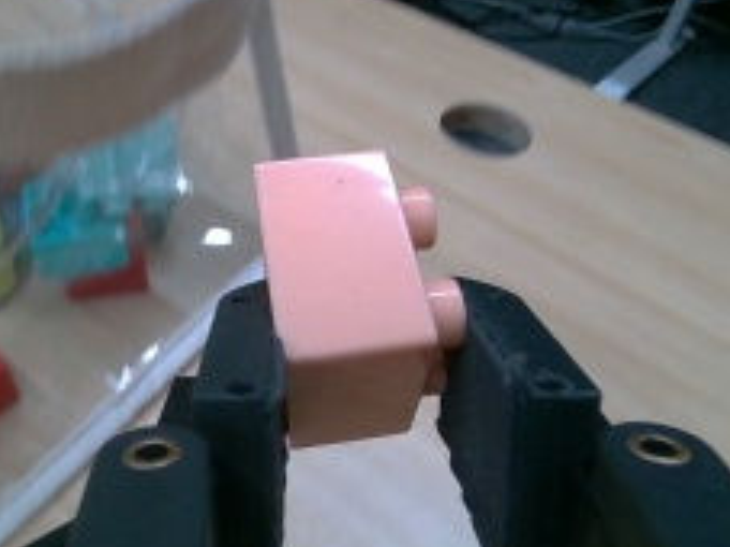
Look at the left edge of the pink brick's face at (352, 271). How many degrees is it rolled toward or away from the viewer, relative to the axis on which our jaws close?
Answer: Away from the viewer by 2 deg.
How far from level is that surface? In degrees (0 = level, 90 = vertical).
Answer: 15 deg.
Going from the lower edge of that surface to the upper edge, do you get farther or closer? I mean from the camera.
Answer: Farther.
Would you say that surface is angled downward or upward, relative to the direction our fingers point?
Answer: Upward.
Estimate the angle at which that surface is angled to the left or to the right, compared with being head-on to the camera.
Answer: To the right by 2 deg.
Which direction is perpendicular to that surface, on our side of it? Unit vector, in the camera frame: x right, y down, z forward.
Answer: x=0.05, y=-0.48, z=-0.87
